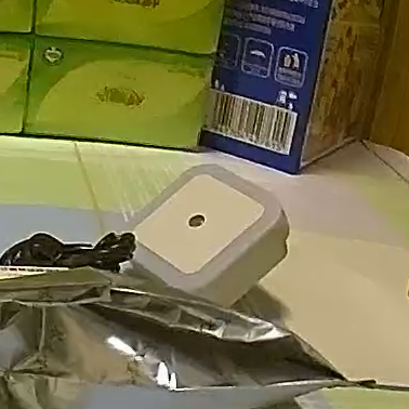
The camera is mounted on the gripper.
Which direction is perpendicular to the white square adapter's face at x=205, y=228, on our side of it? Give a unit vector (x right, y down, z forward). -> [-0.31, -0.68, -0.66]
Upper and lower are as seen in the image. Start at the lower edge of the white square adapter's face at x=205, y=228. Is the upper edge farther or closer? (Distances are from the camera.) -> farther
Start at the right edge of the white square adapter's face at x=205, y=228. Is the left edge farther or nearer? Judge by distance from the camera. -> farther
